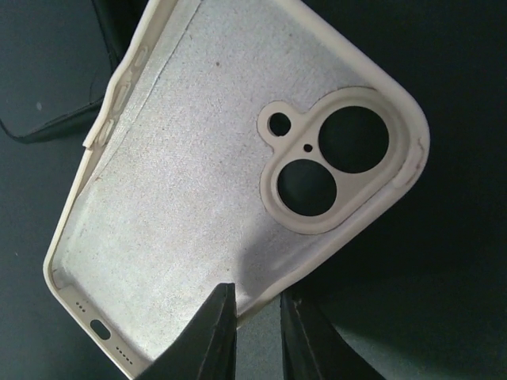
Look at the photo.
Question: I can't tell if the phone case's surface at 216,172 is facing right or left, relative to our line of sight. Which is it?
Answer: Left.

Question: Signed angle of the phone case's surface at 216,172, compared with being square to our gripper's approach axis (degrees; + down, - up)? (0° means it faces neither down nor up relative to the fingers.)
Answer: -10

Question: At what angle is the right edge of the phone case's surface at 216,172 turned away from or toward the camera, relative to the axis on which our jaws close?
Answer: 21 deg toward the camera.

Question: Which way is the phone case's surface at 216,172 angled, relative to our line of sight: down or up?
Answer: Down.

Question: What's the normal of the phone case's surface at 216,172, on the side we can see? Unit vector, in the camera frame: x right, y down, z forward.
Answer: [-0.38, 0.25, -0.89]

